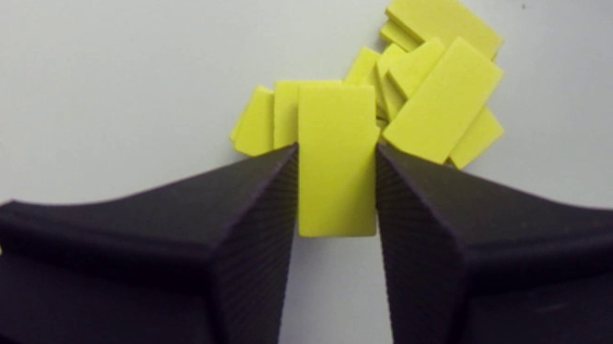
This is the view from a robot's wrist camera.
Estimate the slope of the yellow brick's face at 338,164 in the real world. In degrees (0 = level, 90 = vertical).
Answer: 3°
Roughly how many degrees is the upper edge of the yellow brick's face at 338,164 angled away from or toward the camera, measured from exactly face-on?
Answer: toward by 5°
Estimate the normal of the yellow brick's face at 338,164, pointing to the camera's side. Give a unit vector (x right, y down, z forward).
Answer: x=-0.06, y=0.10, z=-0.99
